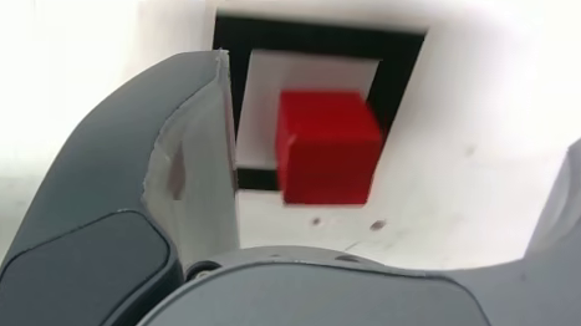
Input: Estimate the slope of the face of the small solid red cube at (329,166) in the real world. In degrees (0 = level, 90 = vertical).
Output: 6 degrees
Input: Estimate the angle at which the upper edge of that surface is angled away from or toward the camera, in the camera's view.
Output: 36 degrees toward
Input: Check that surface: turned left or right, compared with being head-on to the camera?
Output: Right
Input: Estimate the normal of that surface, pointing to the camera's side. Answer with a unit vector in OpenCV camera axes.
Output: [0.15, 0.57, -0.81]
